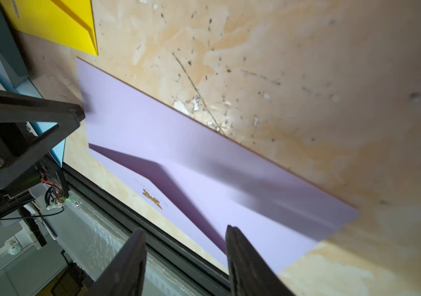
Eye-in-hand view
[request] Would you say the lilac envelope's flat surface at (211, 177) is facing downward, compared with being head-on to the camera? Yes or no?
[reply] yes
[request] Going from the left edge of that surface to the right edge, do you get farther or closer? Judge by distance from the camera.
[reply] closer
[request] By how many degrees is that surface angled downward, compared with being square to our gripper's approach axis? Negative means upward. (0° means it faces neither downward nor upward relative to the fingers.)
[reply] 1
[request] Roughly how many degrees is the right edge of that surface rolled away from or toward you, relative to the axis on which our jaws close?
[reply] 31° toward
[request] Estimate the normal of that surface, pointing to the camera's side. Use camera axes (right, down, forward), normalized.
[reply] [-0.41, 0.41, -0.81]
